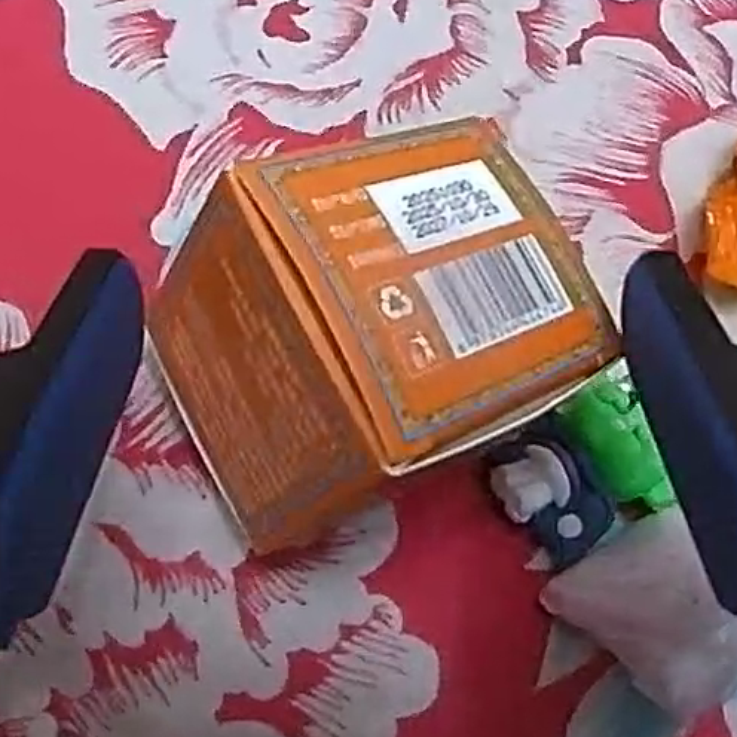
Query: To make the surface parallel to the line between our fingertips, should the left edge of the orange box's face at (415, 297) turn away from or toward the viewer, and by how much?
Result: turn it away from the viewer by 18 deg
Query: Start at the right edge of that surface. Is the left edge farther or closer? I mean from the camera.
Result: closer
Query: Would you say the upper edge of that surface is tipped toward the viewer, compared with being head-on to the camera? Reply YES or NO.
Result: NO
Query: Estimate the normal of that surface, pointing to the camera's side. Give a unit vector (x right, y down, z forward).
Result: [0.29, -0.34, -0.89]
